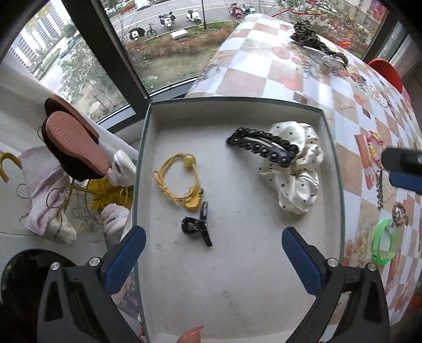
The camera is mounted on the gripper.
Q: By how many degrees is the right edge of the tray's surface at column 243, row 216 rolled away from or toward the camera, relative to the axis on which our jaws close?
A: 3° toward the camera
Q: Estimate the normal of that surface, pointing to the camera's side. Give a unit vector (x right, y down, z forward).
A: (-0.05, -0.27, -0.96)
